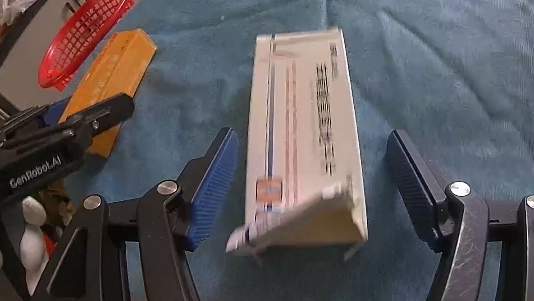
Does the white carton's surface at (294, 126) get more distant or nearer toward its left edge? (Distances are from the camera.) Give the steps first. Normal (right, down, forward): (-0.32, -0.34, -0.88)
Result: More distant.
